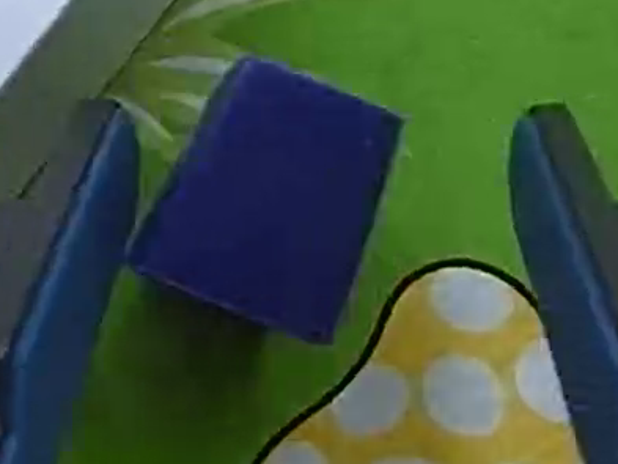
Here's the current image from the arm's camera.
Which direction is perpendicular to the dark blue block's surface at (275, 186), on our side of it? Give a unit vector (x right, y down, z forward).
[0.28, 0.03, -0.96]
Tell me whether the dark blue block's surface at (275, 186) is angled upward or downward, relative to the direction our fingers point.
Up
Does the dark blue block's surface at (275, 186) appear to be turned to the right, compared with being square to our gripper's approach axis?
Yep
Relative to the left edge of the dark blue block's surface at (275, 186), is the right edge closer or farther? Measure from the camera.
Farther
